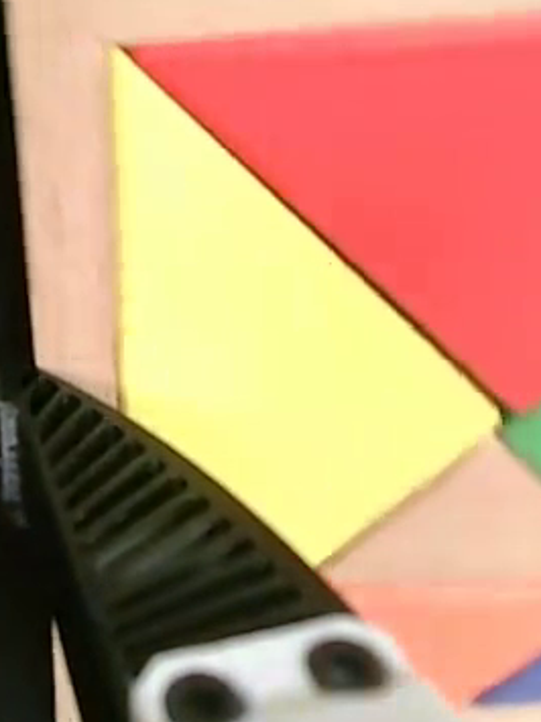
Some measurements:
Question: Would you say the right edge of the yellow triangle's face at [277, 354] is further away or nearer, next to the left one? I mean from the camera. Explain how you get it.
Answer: Normal (right, down, forward): x=0.26, y=0.46, z=-0.85
Result: further away

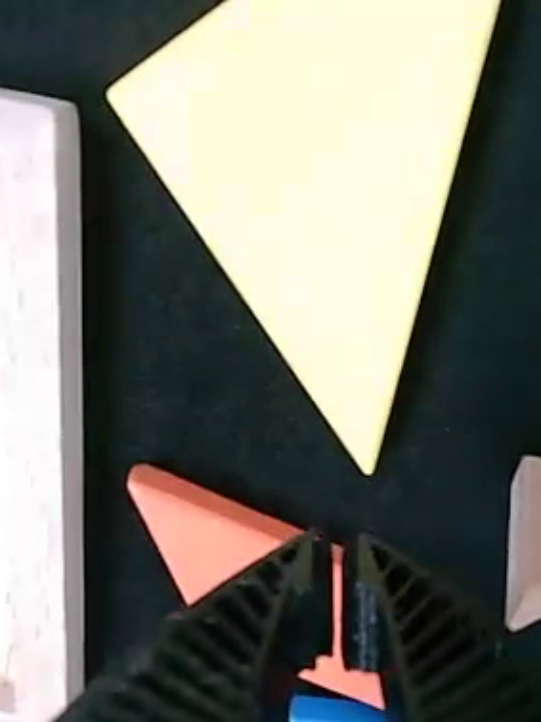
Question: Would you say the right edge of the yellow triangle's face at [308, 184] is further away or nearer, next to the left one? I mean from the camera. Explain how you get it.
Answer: Normal (right, down, forward): x=-0.18, y=0.35, z=-0.92
Result: nearer

